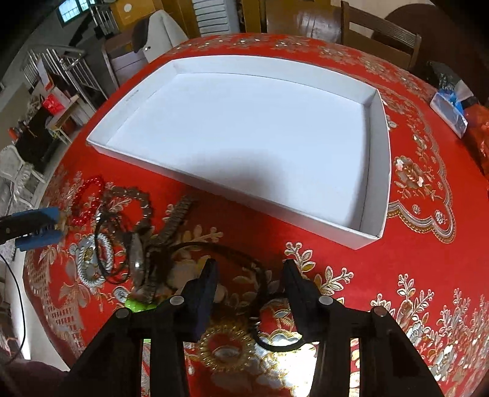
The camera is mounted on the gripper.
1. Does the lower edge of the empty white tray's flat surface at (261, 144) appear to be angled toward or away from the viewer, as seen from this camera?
toward the viewer
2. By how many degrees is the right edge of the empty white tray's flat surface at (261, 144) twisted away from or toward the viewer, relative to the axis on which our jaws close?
toward the viewer by 6 degrees
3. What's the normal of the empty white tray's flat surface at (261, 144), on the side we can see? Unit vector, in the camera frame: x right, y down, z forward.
x=-0.10, y=-0.45, z=-0.89
